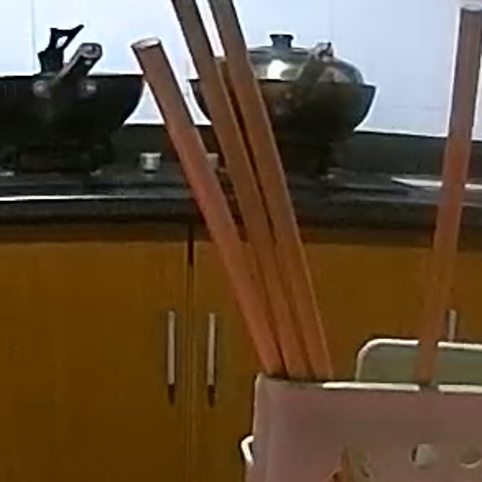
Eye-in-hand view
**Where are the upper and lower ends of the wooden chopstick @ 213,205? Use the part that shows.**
143,40 and 278,374

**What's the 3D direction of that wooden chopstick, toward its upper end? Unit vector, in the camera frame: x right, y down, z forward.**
[-0.32, -0.85, -0.41]

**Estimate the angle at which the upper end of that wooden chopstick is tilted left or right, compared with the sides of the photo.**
22° left

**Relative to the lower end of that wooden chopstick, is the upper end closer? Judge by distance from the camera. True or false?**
true

